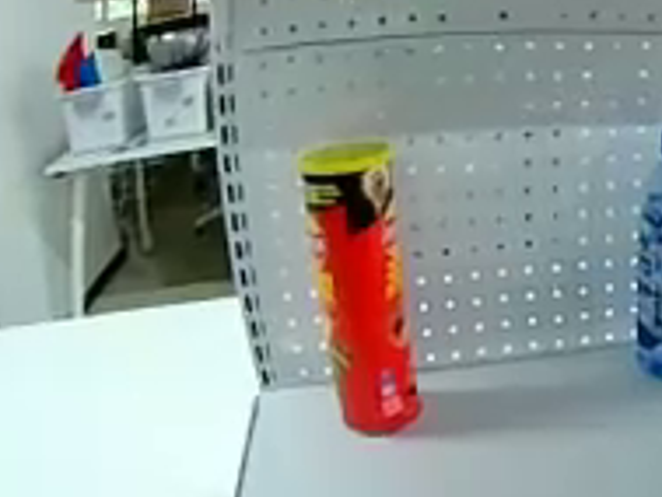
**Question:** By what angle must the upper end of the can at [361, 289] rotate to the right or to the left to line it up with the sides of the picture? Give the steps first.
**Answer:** Ends: upper [348, 143]; lower [385, 433]
Result: Turn it 7 degrees right.

